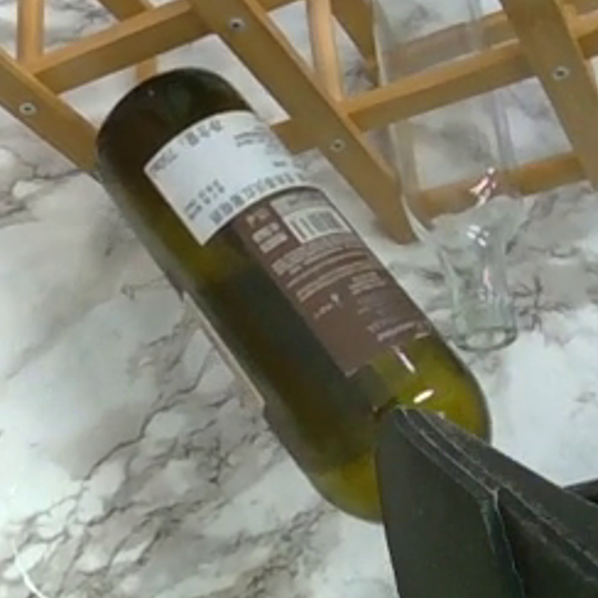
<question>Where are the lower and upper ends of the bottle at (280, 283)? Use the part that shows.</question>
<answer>(424, 488) and (140, 84)</answer>
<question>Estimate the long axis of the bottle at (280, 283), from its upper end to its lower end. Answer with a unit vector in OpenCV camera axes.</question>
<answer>x=0.54, y=0.77, z=-0.34</answer>
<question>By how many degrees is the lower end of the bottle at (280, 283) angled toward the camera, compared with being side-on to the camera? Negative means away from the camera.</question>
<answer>22</answer>
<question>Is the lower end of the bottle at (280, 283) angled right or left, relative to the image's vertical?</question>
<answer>right</answer>
